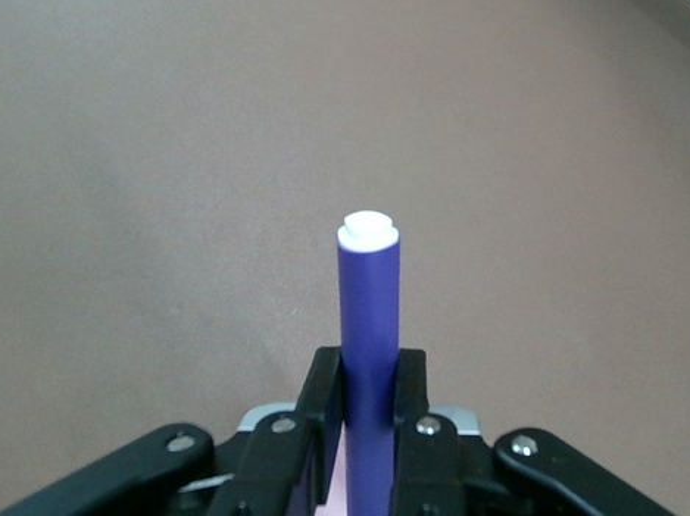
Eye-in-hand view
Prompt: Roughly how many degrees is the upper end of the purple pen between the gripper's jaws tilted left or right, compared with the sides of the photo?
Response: 0 degrees

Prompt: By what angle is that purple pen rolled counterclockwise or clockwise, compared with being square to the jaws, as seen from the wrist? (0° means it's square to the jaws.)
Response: Clockwise by 2 degrees

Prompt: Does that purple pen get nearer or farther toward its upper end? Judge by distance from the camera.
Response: Nearer

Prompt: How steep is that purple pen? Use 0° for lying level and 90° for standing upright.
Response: 39 degrees

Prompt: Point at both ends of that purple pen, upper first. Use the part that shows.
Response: 370,210 and 372,515

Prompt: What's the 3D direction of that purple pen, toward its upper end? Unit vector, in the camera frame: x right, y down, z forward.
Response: x=-0.02, y=-0.93, z=-0.35

